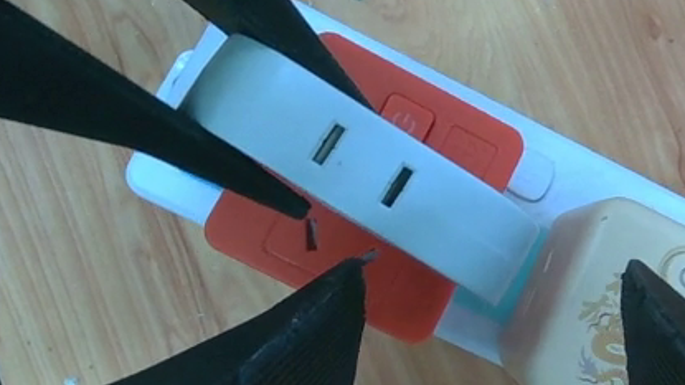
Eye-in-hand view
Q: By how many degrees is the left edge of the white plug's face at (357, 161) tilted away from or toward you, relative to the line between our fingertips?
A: 9 deg toward.
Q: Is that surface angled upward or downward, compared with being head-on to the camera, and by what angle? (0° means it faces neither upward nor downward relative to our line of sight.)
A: 5 deg up.
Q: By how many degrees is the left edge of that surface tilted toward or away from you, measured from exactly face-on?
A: 4 deg away.
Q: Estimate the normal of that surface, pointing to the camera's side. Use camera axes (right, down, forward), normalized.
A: [-0.10, -0.05, -0.99]
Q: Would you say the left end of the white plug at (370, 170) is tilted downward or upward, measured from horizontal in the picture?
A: Up.
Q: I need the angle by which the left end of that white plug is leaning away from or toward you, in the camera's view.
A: 5 deg away.
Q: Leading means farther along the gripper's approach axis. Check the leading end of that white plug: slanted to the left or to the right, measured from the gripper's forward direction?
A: Left.
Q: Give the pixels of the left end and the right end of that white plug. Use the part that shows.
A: (208, 61) and (519, 271)
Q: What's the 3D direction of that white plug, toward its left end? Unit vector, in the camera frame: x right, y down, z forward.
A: [-0.82, -0.56, 0.10]
